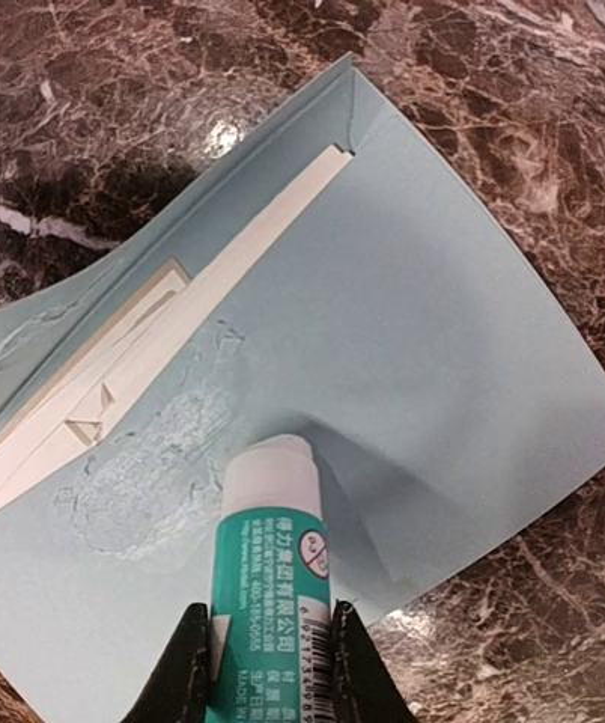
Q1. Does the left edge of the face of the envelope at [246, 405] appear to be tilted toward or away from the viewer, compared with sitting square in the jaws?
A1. away from the viewer

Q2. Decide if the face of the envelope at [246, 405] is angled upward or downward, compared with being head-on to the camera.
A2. downward

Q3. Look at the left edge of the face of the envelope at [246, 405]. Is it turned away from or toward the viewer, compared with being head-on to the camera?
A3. away from the viewer

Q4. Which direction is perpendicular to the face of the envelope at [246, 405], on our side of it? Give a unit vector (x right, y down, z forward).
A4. (-0.19, 0.11, -0.98)

